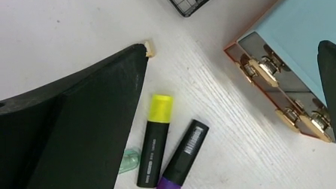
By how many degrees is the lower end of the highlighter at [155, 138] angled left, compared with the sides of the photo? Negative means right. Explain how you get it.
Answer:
Ends: lower [145, 187]; upper [163, 95]
Result: 11
